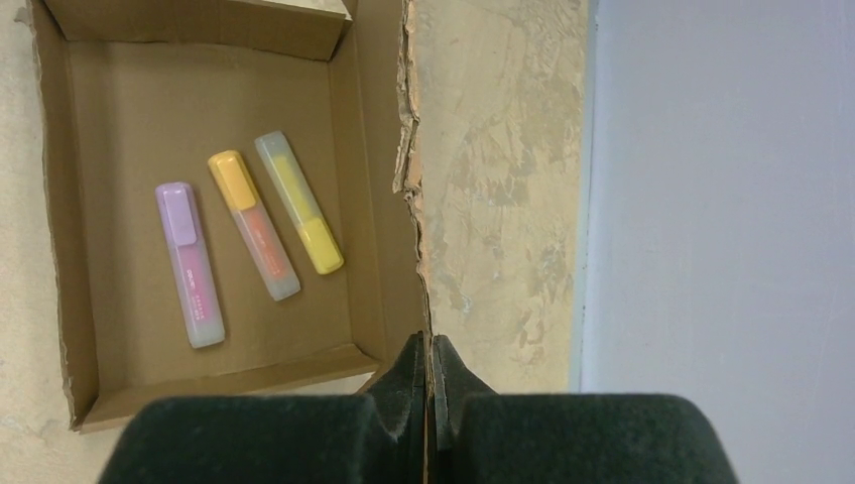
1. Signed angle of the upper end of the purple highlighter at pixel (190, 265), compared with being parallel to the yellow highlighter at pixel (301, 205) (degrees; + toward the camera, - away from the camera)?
4
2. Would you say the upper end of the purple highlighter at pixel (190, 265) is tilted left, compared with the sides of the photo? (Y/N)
Y
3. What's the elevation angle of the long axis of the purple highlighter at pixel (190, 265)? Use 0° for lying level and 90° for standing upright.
3 degrees
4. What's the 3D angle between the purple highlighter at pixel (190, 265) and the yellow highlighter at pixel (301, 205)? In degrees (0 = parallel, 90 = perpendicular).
14 degrees
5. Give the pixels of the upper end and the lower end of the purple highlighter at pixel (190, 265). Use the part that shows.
(173, 183) and (208, 345)
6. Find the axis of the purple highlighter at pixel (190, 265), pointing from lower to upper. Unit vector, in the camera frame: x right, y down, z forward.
x=-0.19, y=-0.98, z=-0.02
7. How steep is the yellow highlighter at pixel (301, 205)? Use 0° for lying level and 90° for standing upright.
1 degree
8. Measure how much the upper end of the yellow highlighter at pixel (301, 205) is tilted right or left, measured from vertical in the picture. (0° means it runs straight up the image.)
26 degrees left
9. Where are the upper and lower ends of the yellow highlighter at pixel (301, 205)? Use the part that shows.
(267, 134) and (333, 271)
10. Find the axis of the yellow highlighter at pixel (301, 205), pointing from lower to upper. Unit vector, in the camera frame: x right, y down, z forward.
x=-0.42, y=-0.91, z=-0.07
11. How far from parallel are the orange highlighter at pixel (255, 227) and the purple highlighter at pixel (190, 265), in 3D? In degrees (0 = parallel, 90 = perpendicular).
13 degrees
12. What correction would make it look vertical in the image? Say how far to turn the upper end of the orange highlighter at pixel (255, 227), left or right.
turn it 25 degrees right
